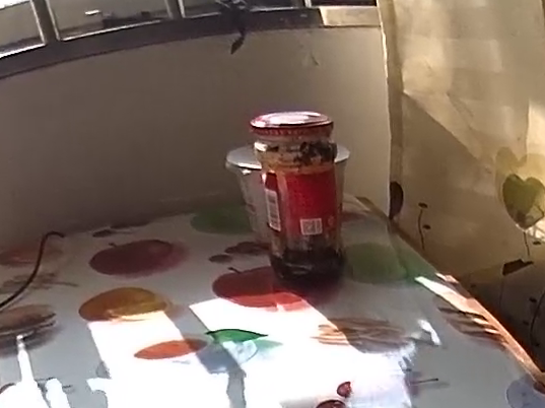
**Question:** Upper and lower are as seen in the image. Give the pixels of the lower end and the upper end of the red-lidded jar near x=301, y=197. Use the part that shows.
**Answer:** x=310, y=283 and x=288, y=111

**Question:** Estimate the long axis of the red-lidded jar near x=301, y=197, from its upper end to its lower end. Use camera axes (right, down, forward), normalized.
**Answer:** (0.10, 0.95, 0.29)

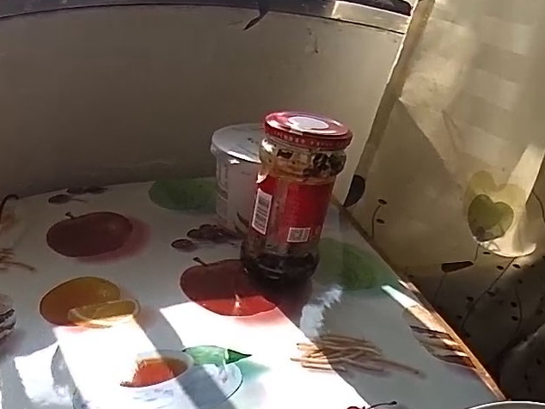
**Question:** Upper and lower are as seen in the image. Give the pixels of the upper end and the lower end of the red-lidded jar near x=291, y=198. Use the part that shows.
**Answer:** x=308, y=112 and x=276, y=284

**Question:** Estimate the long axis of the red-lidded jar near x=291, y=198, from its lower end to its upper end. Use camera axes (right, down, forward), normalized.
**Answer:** (0.12, -0.90, -0.42)

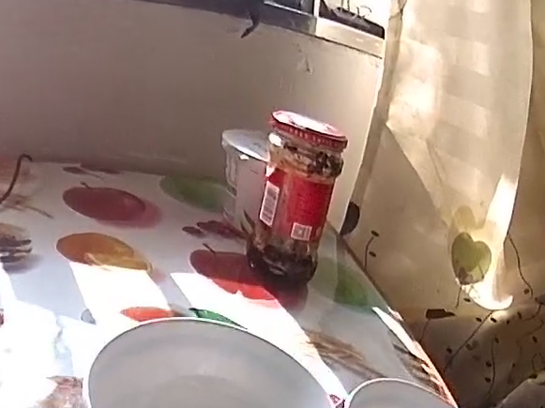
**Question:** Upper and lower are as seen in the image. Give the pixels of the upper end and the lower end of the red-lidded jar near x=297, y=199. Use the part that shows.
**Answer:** x=309, y=117 and x=279, y=281

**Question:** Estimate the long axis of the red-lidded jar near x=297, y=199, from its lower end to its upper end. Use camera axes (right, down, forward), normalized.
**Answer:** (0.22, -0.93, -0.29)

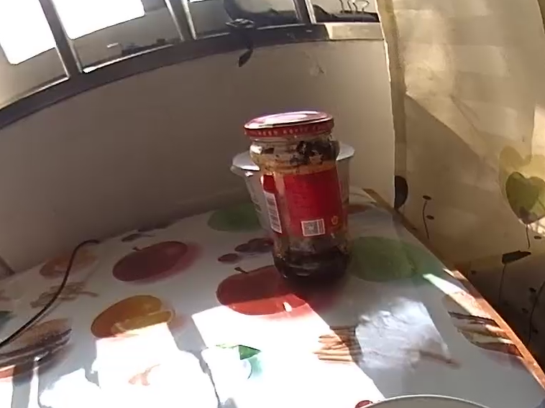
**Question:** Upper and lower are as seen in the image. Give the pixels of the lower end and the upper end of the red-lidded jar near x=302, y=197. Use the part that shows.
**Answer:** x=315, y=284 and x=285, y=112

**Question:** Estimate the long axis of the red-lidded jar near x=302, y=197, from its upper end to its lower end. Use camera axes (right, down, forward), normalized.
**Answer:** (0.17, 0.93, 0.32)

